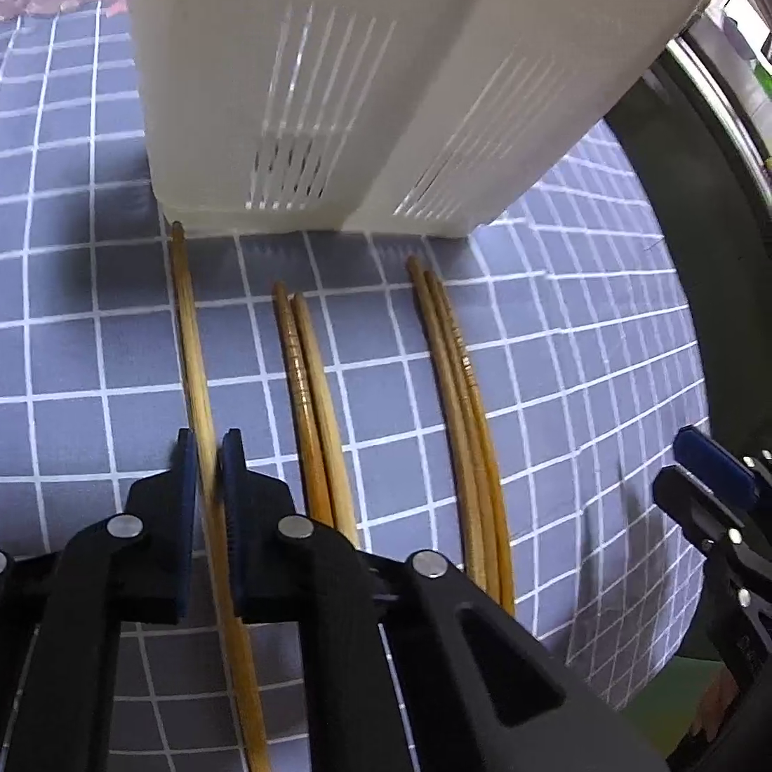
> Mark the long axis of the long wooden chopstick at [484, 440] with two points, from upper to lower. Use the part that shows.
[432, 269] and [508, 615]
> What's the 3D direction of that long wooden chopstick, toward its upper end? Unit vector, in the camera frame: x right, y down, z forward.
(-0.28, -0.96, 0.08)
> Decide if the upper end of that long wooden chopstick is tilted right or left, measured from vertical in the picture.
left
